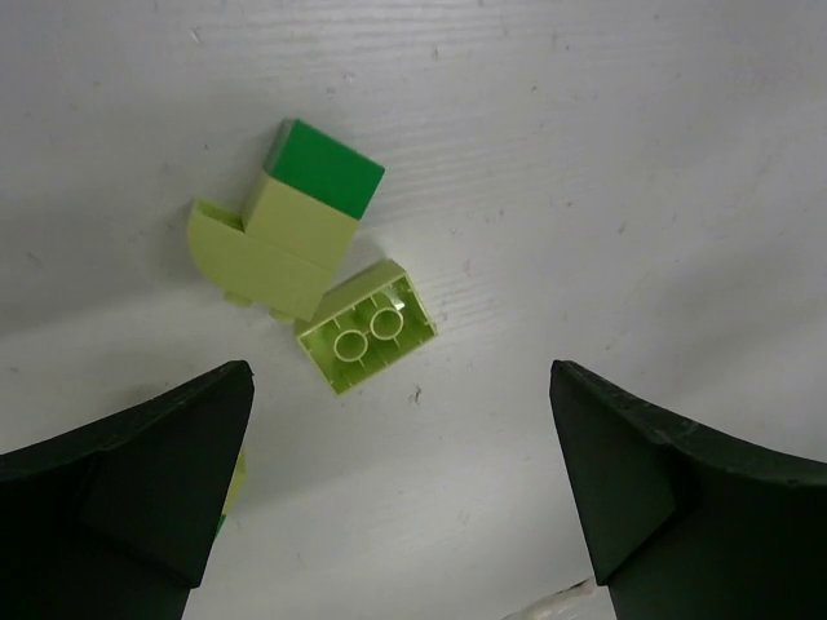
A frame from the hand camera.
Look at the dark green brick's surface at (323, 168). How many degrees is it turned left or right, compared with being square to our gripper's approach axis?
23 degrees right
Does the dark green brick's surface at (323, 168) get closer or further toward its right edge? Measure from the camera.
further
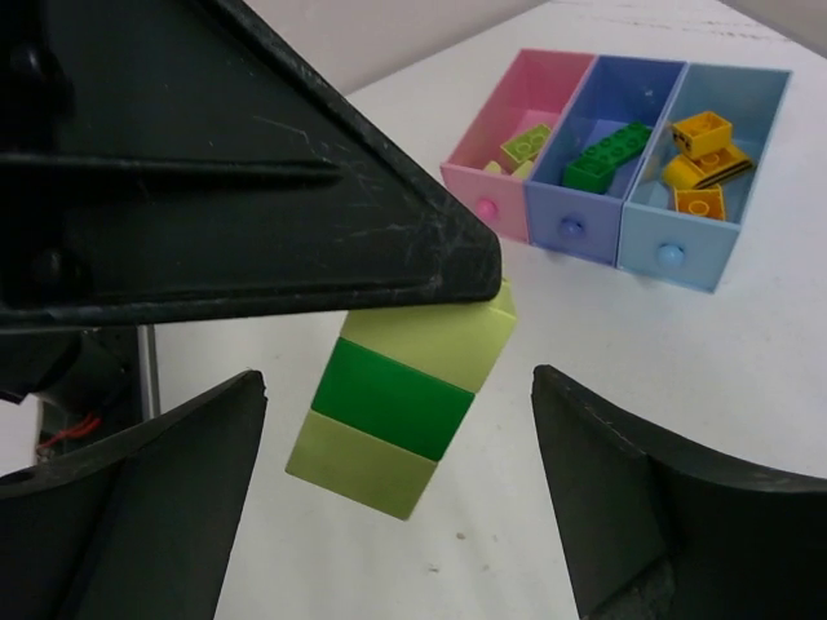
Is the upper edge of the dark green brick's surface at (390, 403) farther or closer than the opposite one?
closer
